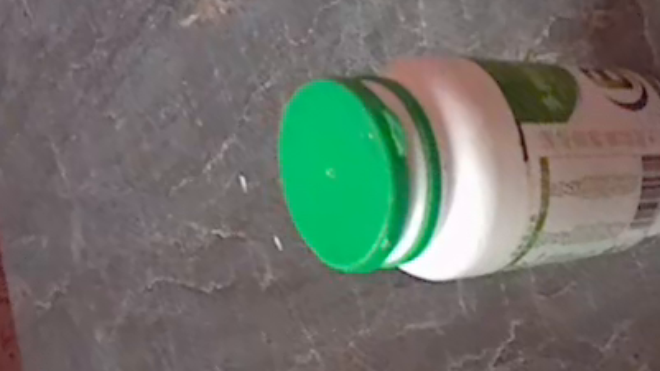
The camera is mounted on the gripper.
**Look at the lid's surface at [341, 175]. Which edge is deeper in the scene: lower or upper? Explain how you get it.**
Normal (right, down, forward): x=-0.78, y=0.12, z=-0.61
Result: lower

